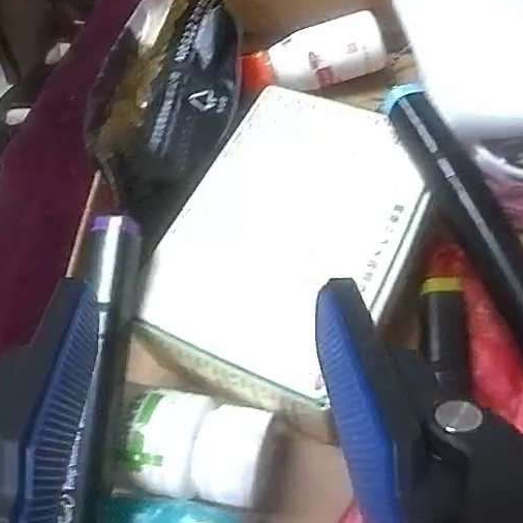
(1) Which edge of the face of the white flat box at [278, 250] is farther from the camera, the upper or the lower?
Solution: the upper edge
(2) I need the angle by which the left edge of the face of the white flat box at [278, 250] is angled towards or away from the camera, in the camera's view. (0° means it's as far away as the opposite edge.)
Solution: 5 degrees away from the camera
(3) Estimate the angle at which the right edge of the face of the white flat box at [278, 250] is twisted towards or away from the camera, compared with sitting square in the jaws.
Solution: 10 degrees towards the camera
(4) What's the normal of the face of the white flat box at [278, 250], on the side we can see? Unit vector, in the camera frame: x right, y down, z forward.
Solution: (-0.10, -0.50, -0.86)
